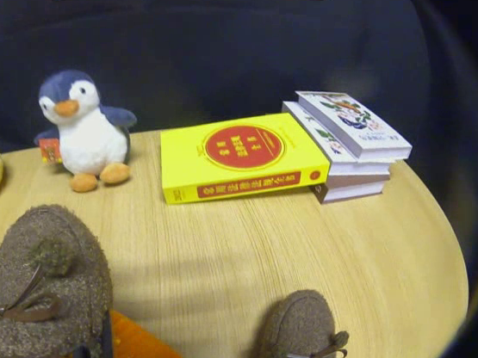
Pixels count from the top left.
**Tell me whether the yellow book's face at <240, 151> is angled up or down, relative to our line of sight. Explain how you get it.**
Normal (right, down, forward): (0.00, -0.74, -0.67)
Result: up

